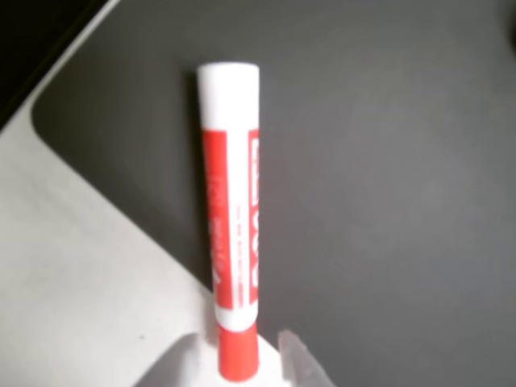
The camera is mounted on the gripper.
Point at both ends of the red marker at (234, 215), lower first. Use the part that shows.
(239, 381) and (229, 62)

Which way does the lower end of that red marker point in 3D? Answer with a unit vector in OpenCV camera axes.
(0.00, 0.95, 0.30)

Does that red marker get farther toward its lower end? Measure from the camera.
Yes.

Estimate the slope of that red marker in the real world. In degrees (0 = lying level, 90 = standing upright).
0°.

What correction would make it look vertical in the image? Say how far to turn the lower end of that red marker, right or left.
Turn it 2° left.

